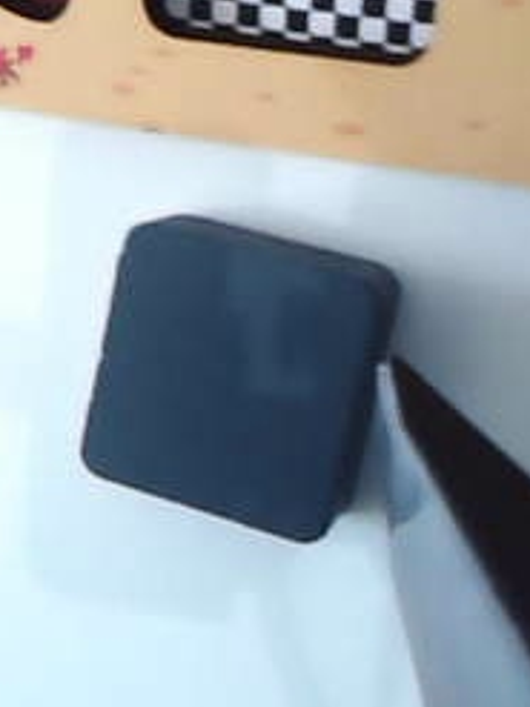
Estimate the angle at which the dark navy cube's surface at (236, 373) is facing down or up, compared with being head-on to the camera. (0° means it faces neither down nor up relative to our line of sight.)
down by 15°
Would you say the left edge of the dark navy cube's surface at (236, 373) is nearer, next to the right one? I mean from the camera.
no
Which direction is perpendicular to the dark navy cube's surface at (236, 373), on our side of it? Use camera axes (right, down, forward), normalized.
(-0.29, 0.23, -0.93)
